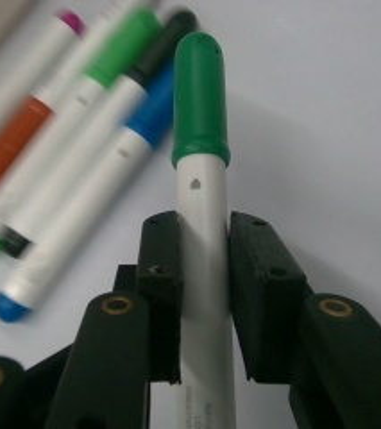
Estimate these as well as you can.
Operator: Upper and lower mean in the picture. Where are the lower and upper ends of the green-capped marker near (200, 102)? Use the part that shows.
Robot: (200, 166) and (200, 32)
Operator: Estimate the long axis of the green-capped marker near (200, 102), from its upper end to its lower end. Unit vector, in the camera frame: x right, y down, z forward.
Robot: [-0.01, 0.95, -0.32]
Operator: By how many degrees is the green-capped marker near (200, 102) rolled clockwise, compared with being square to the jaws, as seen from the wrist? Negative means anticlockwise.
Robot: 2
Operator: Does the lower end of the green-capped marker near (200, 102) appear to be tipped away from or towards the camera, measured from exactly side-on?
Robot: towards
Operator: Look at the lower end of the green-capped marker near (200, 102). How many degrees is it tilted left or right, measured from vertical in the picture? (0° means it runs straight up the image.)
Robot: 0 deg
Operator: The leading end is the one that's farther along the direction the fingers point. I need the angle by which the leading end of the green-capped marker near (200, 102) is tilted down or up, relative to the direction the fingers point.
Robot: up by 54 deg
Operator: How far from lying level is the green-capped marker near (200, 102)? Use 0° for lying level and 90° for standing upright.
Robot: 2 deg
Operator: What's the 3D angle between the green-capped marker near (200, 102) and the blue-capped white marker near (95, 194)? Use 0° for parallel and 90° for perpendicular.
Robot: 33 deg
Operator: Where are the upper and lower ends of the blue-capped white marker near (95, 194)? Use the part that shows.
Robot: (185, 76) and (1, 319)
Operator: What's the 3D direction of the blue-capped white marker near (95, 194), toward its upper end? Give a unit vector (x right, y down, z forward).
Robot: [0.55, -0.80, 0.23]
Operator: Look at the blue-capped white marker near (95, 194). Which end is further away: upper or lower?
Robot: upper
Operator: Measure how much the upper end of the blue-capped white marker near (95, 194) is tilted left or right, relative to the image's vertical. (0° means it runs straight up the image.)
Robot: right by 37 deg
